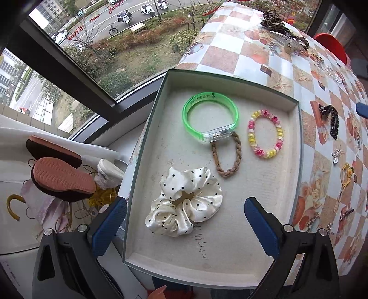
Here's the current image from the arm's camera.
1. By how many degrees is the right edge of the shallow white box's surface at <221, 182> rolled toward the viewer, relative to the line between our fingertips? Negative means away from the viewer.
6
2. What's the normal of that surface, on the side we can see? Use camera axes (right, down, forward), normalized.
x=-0.11, y=-0.20, z=-0.97
